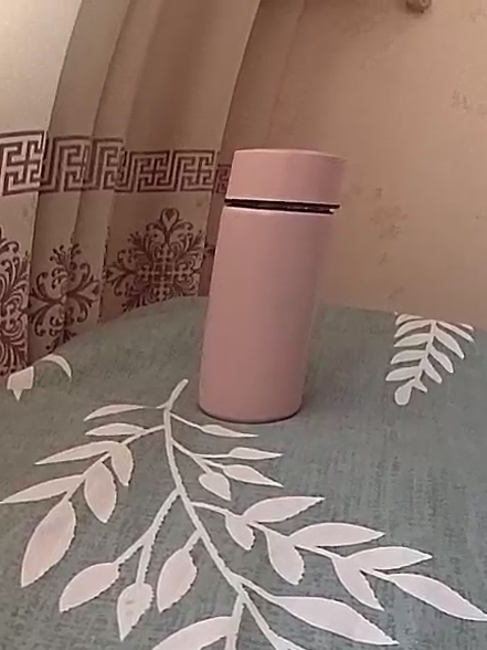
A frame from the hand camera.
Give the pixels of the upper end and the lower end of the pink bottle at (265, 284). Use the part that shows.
(289, 149) and (249, 422)

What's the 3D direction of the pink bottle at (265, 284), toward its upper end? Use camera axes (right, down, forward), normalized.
x=0.06, y=-0.97, z=-0.24

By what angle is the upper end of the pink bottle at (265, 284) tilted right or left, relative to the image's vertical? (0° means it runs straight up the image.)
right by 8 degrees

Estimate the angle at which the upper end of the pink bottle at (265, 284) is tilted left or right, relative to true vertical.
left by 2 degrees

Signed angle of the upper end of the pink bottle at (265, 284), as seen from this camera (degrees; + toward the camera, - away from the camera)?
11

